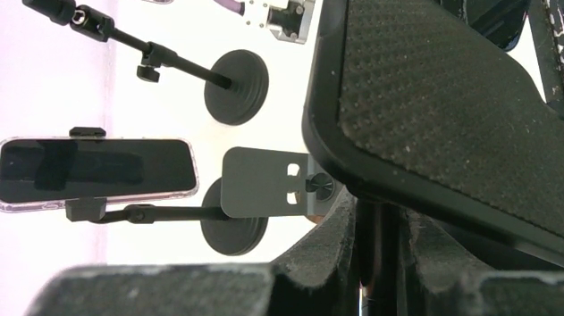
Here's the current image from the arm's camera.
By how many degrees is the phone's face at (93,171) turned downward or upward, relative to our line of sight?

Up by 37 degrees.

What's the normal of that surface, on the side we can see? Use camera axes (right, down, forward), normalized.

x=0.32, y=-0.62, z=-0.72

